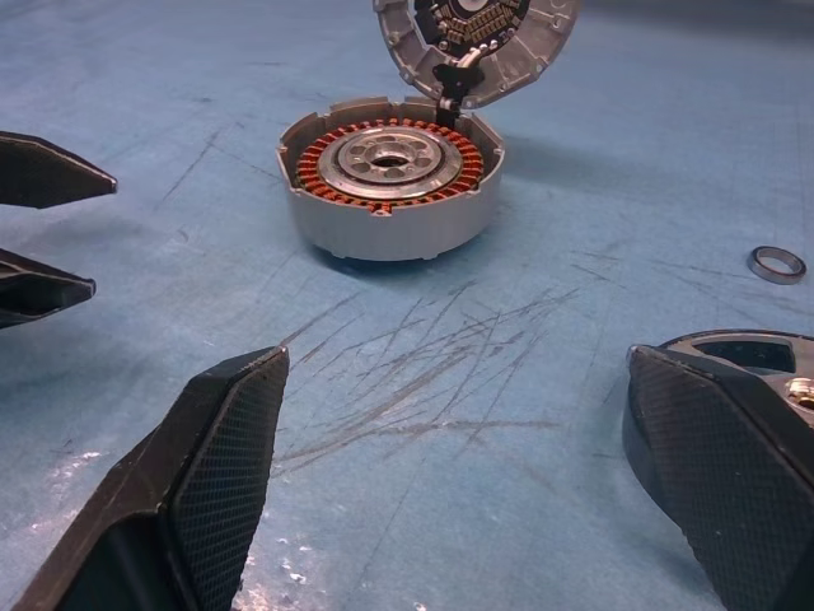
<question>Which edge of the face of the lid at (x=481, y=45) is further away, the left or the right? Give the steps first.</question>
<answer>Normal (right, down, forward): (-0.32, 0.42, -0.85)
Result: Left</answer>
